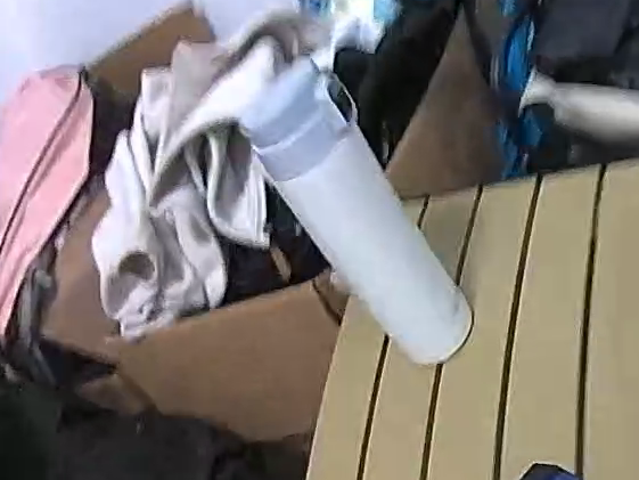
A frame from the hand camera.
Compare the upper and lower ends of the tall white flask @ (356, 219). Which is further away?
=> the lower end
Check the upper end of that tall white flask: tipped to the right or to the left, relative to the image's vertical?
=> to the left
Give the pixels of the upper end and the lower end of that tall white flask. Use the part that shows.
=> (273, 78) and (453, 353)
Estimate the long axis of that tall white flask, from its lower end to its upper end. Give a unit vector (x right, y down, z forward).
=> x=-0.54, y=-0.66, z=-0.52
